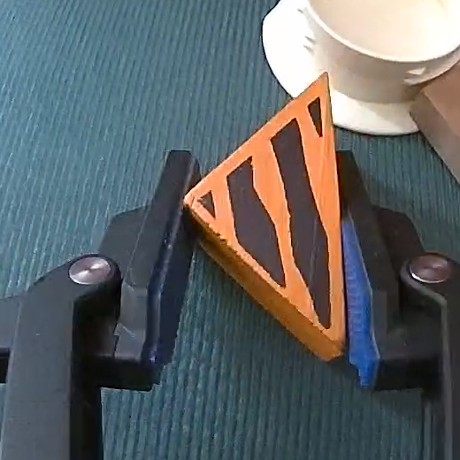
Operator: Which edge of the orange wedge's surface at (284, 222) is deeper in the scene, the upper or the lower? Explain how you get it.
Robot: Normal (right, down, forward): (-0.01, -0.28, -0.96)
Result: upper
